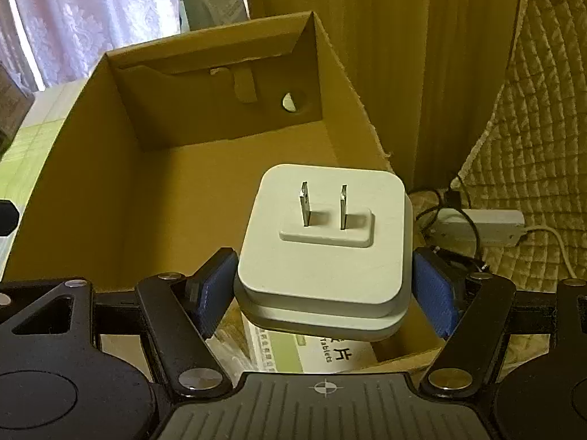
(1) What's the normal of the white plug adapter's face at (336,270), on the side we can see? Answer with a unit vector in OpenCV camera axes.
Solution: x=-0.13, y=-0.56, z=-0.82
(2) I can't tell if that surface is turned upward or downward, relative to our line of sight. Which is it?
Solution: upward
